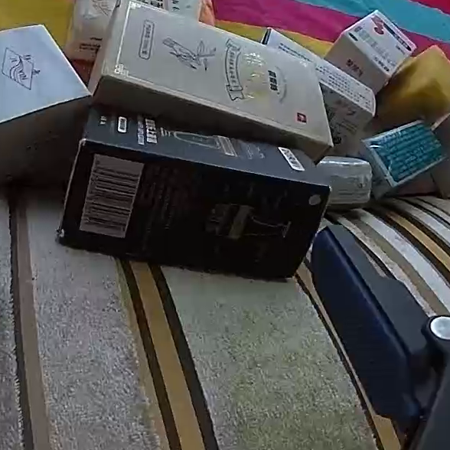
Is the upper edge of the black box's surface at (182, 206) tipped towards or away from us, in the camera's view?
towards
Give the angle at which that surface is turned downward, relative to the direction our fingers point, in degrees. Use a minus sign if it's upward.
-1
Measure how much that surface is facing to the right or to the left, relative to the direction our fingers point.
2° right
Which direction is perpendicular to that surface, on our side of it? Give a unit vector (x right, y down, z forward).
[0.19, 0.49, -0.85]
